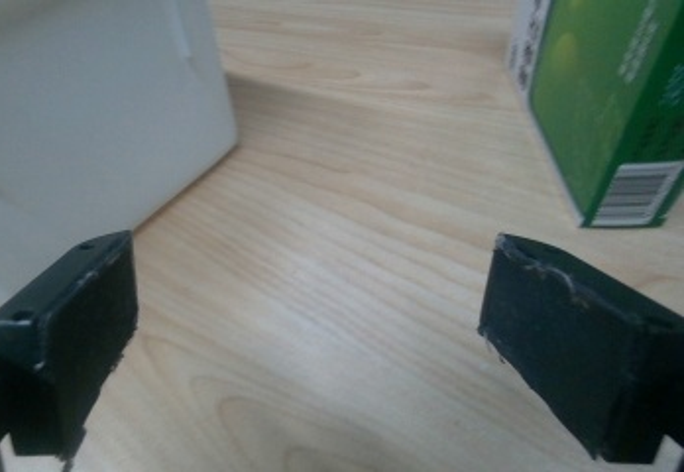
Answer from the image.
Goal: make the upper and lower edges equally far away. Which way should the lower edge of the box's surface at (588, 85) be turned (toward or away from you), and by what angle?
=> turn it 3 deg toward me
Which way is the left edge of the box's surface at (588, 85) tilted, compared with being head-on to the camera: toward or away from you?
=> away
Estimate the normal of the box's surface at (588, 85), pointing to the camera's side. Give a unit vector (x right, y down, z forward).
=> [-1.00, 0.04, 0.08]
